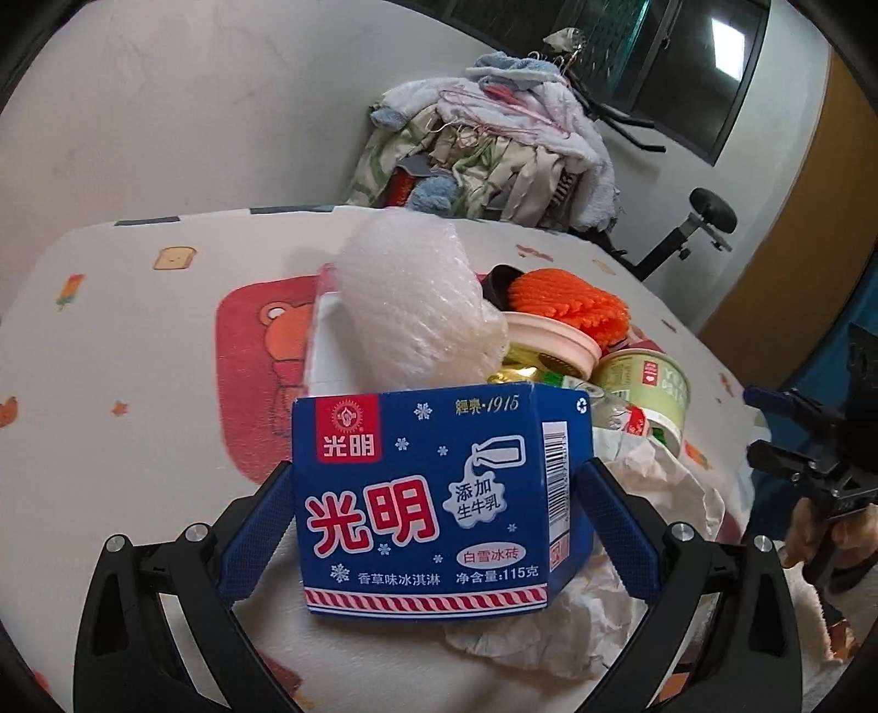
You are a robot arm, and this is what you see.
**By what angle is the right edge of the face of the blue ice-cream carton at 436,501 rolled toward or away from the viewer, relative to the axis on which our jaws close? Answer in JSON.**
{"direction": "toward", "degrees": 8}

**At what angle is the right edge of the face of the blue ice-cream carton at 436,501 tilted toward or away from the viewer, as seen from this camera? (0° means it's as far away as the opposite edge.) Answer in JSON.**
{"direction": "toward", "degrees": 7}

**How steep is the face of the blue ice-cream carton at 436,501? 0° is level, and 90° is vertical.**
38°.

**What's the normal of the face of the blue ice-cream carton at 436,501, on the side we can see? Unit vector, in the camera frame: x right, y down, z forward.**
x=-0.11, y=-0.28, z=-0.95

